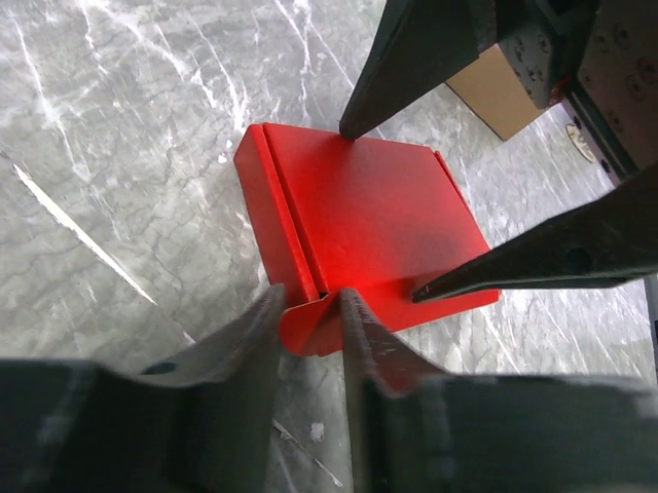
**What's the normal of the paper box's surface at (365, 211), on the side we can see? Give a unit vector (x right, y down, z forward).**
x=0.52, y=-0.50, z=-0.70

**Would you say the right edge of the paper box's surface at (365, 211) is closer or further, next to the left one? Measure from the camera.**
further

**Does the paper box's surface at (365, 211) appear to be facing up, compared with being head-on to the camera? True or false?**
true

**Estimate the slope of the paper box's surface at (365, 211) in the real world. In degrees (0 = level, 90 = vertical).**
4 degrees

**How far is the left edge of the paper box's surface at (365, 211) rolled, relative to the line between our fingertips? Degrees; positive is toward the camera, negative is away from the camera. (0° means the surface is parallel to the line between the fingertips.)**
31

